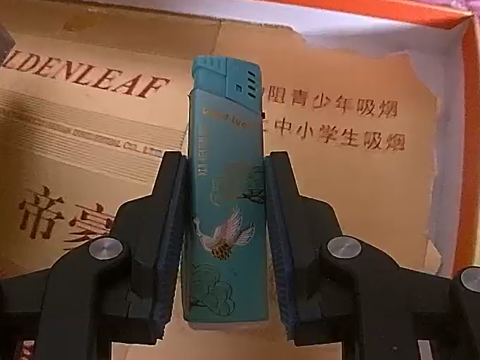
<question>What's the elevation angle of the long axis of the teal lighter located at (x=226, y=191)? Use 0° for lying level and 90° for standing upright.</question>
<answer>2°.</answer>
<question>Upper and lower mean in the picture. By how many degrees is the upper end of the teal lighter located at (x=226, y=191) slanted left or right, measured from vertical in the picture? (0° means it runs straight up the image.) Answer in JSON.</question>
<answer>{"direction": "left", "degrees": 1}</answer>
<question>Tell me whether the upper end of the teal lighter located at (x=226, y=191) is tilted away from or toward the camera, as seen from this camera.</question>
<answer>Away.</answer>
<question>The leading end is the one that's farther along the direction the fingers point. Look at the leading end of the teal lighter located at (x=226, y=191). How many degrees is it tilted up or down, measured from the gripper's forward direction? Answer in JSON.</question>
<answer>{"direction": "up", "degrees": 42}</answer>
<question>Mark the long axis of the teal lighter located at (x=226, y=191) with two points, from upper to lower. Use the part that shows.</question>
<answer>(x=224, y=55) and (x=228, y=325)</answer>
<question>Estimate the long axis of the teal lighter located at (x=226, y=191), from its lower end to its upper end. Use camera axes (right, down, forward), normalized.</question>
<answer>[-0.03, -0.96, 0.29]</answer>
